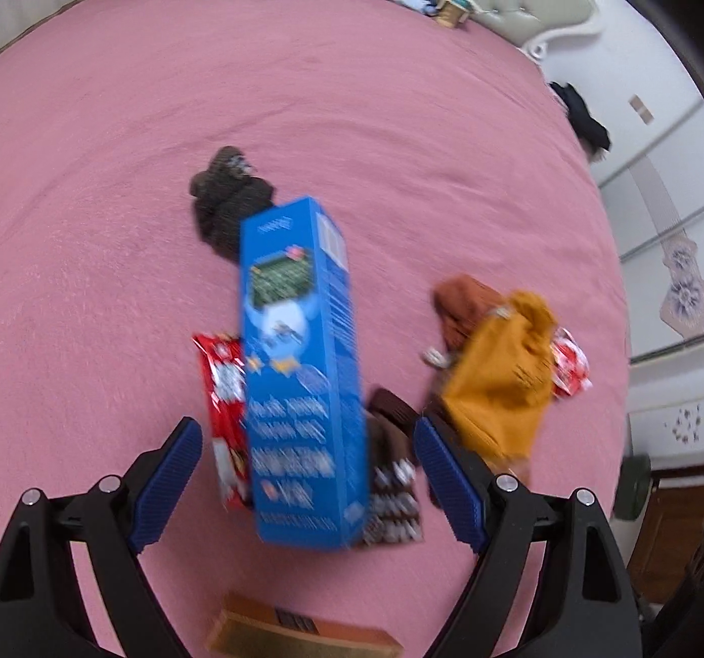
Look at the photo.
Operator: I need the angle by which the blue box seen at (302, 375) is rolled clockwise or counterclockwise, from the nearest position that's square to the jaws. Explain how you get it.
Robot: Ends: upper (287, 198); lower (319, 550)
Axis, lower to upper (right, down, forward): (-0.12, -0.96, 0.23)
Fingers: (-0.14, -0.24, 0.96)
Result: 6 deg counterclockwise.
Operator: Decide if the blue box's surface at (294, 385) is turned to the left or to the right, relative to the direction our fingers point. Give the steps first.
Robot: Normal (right, down, forward): (-0.26, -0.20, -0.95)
Fingers: (-0.14, -0.24, 0.96)
Result: To the left.
